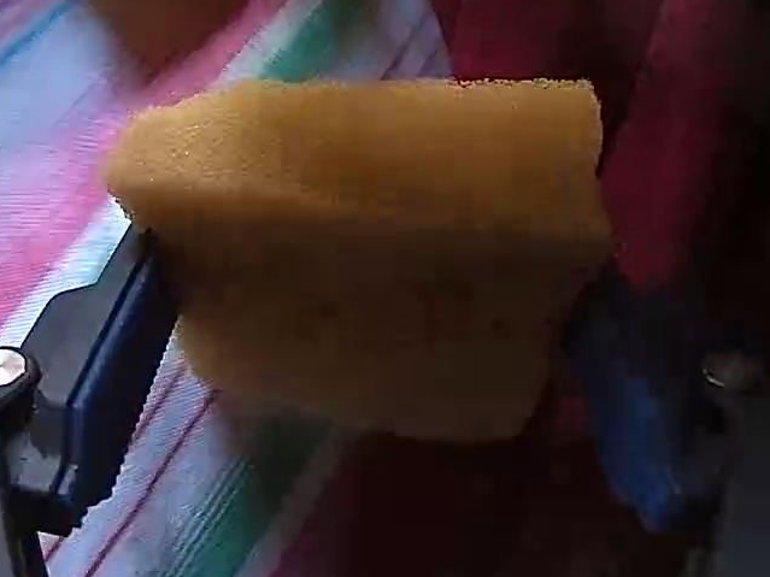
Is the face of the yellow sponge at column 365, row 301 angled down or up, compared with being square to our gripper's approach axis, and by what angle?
15 degrees down

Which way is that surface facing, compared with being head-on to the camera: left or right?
Left

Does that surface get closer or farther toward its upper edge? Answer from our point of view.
Closer

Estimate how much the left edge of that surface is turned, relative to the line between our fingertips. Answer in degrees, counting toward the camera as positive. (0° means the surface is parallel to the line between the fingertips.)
-12

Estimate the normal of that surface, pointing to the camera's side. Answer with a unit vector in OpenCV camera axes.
x=-0.18, y=0.76, z=-0.63

